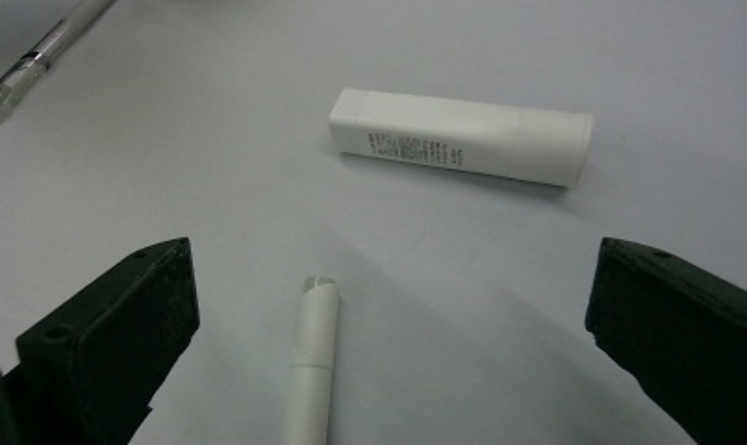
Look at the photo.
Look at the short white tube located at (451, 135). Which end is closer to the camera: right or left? Right.
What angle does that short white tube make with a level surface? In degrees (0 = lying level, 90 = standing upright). 1 degree.
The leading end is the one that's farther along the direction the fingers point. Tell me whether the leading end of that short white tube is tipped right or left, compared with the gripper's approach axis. Left.
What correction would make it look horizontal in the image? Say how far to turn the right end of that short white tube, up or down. Turn it up by 9 degrees.
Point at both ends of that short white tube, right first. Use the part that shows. (586, 156) and (330, 117)
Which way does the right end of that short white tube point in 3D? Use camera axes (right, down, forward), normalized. (0.92, 0.23, -0.31)
